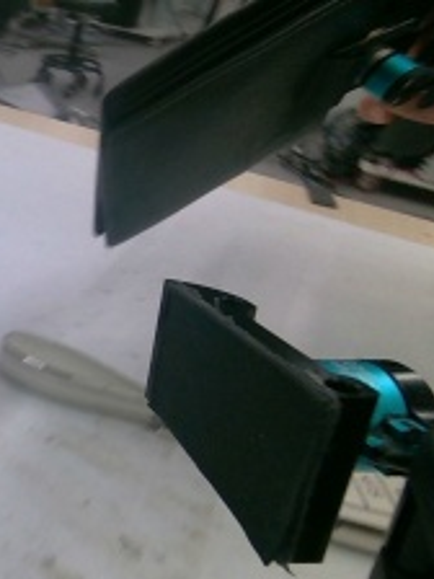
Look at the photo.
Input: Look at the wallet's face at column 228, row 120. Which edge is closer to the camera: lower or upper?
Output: Upper.
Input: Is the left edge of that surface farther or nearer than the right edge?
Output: Nearer.
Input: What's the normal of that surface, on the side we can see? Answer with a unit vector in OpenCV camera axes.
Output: [0.55, 0.73, -0.39]
